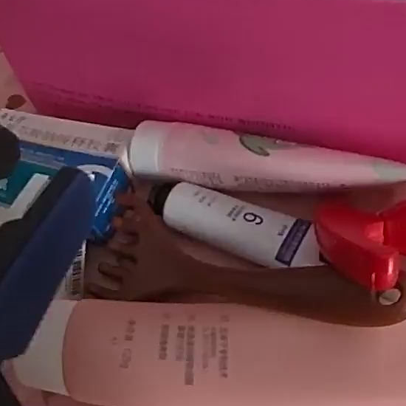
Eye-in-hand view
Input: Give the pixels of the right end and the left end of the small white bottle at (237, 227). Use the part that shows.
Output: (324, 258) and (151, 191)
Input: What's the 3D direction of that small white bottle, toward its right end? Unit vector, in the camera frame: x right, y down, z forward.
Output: [0.88, 0.35, -0.33]
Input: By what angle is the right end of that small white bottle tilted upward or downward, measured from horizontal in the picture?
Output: downward by 21 degrees
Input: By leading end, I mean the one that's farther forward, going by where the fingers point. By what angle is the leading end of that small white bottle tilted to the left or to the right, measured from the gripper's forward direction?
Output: to the left by 71 degrees
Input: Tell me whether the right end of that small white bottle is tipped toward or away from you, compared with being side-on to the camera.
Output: toward me
